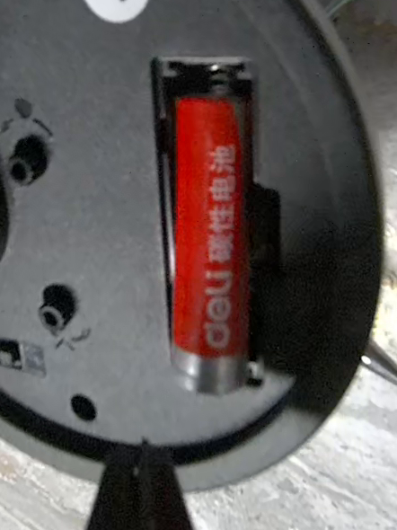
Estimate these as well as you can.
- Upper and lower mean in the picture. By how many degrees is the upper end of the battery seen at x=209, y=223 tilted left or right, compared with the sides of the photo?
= Right by 1°
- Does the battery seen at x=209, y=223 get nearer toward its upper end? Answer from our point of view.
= Yes
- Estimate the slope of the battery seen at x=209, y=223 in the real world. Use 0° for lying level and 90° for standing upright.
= 9°
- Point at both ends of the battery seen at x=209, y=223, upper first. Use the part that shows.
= x=212, y=62 and x=206, y=394
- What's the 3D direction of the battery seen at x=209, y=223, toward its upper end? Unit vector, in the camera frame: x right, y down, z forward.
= x=0.02, y=-0.93, z=-0.36
